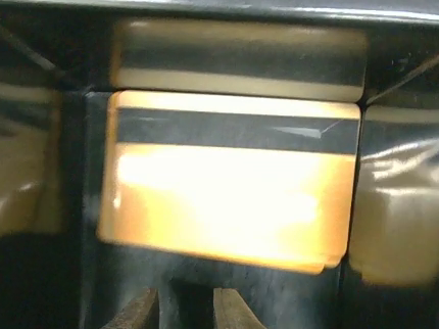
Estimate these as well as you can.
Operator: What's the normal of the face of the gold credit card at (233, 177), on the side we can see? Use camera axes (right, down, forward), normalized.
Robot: x=-0.02, y=-0.05, z=-1.00
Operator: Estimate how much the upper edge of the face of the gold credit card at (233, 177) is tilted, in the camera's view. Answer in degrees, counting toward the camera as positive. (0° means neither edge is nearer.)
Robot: -1
